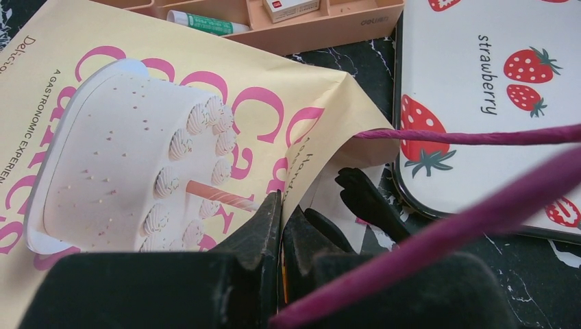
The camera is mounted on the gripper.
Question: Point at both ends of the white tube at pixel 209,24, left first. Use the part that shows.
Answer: 166,16 and 249,32

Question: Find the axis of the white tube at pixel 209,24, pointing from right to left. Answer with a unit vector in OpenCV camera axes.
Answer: (-0.75, 0.12, -0.65)

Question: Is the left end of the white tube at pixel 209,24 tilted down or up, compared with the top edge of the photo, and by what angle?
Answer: 11 degrees up.

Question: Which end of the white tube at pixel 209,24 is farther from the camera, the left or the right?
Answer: The right end.

